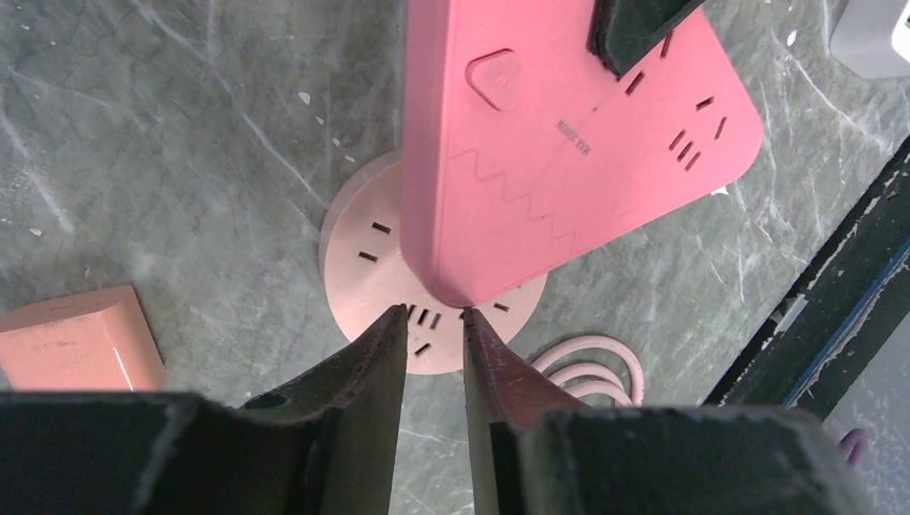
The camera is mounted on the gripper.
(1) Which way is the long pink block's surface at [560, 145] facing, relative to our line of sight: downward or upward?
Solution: Down
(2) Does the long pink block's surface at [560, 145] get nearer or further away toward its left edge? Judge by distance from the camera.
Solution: Nearer
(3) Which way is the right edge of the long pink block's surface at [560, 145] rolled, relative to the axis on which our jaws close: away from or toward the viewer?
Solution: Away
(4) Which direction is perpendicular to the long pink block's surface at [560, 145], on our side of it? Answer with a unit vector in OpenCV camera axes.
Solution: (0.41, 0.40, -0.82)
